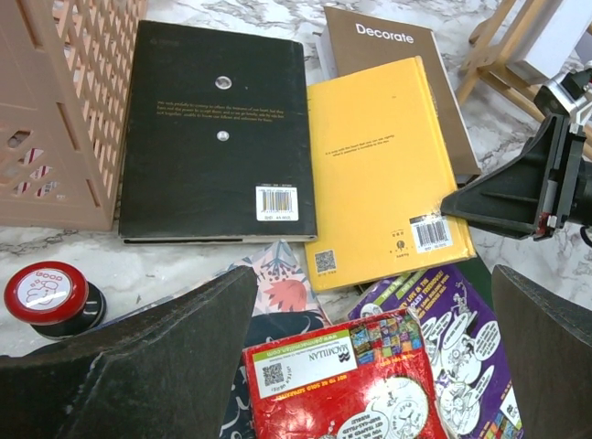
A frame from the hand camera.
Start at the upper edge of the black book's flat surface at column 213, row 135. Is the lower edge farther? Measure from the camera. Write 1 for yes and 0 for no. 0
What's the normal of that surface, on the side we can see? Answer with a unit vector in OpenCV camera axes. x=0.21, y=-0.37, z=-0.91
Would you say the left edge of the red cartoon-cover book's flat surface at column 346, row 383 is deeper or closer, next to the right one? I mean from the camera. Closer.
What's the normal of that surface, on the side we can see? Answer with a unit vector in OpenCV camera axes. x=0.18, y=-0.30, z=-0.94
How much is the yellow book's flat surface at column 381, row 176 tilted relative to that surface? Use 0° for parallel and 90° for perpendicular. 30 deg.
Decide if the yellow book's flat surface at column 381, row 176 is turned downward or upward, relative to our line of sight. Up.
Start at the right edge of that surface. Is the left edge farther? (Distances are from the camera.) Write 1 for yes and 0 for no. 1
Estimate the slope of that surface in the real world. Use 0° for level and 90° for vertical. 30 deg.
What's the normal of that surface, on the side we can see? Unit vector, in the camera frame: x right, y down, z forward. x=-0.34, y=-0.27, z=-0.90
